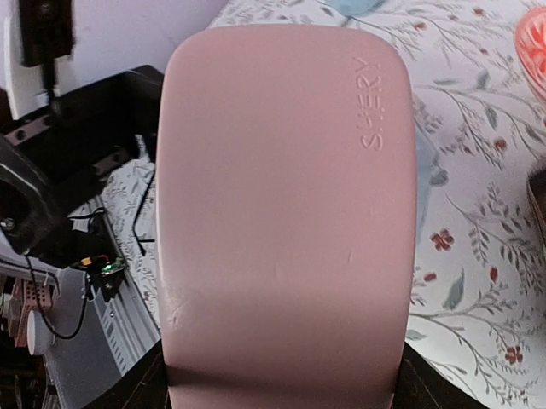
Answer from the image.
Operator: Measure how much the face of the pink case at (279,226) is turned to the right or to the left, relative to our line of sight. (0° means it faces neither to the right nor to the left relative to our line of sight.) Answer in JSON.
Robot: {"direction": "left", "degrees": 1}
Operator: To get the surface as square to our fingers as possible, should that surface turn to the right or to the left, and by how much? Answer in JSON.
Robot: {"turn": "right", "degrees": 2}
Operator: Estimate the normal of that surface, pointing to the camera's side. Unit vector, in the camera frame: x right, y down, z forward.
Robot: (-0.04, 0.01, -1.00)
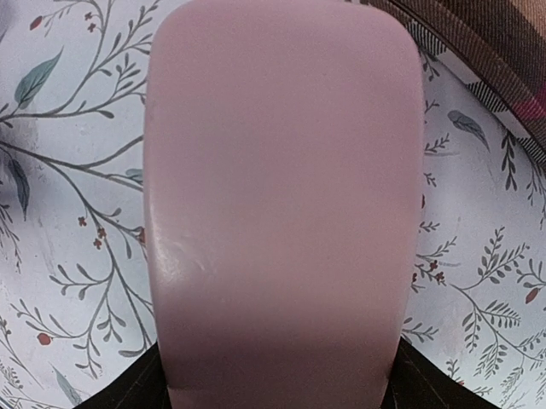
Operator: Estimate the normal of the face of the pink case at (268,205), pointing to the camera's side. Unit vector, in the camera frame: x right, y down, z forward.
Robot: (0.02, 0.13, -0.99)
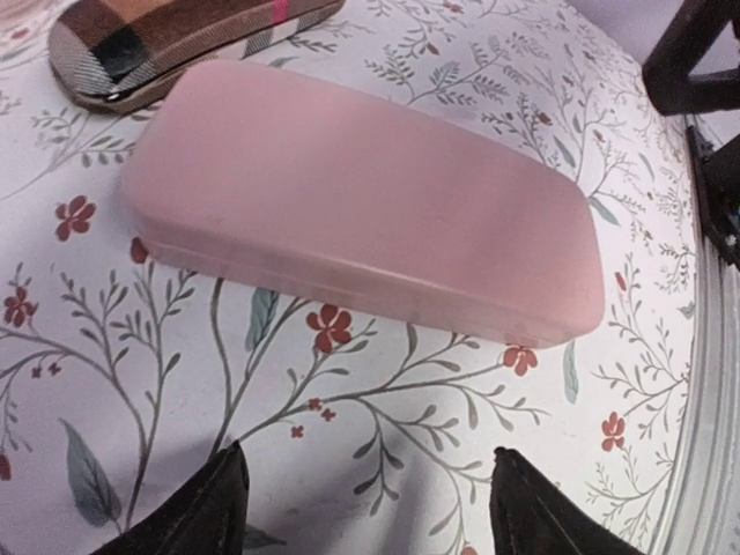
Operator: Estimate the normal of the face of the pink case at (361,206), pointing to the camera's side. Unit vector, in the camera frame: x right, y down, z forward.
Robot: (0.30, -0.36, -0.88)
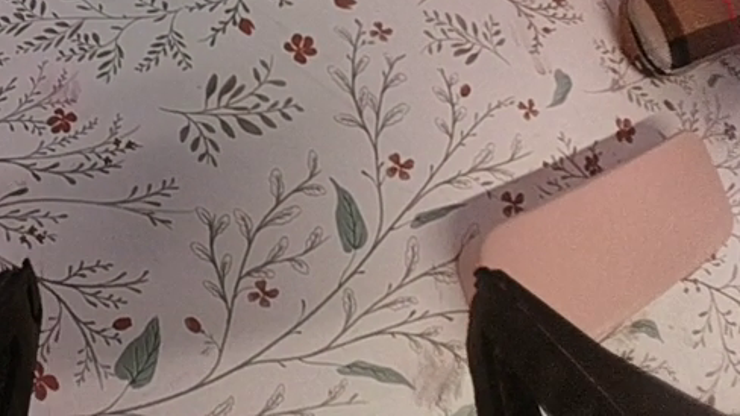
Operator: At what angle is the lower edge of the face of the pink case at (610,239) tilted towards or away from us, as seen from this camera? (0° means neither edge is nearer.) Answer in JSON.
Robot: {"direction": "towards", "degrees": 13}
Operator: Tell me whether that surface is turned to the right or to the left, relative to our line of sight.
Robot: Right
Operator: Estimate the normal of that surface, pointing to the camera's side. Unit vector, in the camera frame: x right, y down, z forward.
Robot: (0.22, -0.21, -0.95)
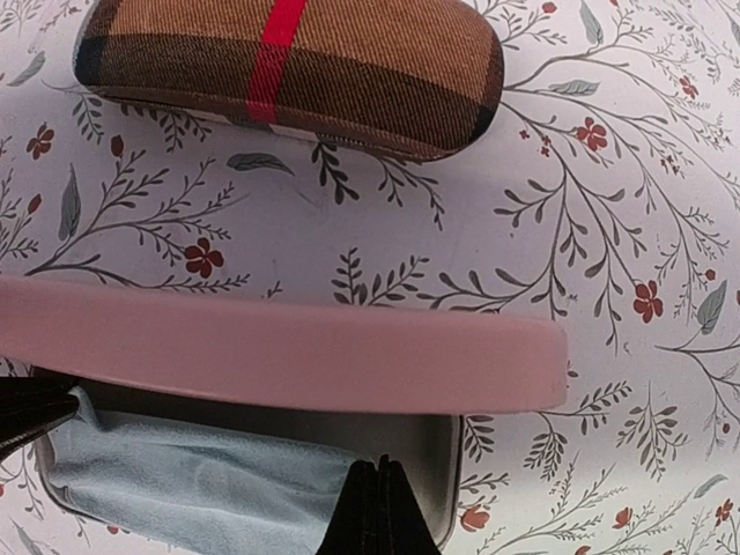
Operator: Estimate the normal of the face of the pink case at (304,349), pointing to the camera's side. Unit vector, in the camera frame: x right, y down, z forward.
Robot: (0.06, -0.11, -0.99)
